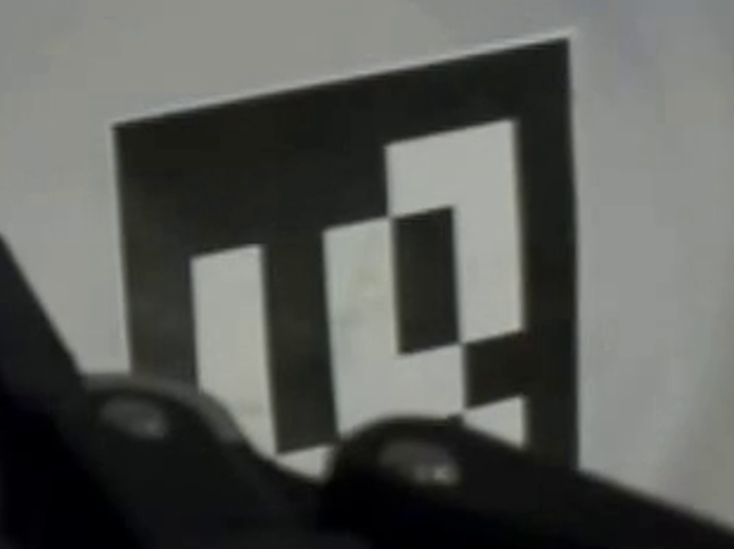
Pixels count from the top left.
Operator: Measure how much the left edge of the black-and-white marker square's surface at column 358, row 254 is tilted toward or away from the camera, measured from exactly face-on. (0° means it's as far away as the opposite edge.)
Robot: 31° toward the camera
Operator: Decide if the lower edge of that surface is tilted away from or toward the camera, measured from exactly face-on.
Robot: away from the camera
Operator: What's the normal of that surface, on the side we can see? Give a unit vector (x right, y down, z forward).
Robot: x=0.50, y=0.23, z=-0.84
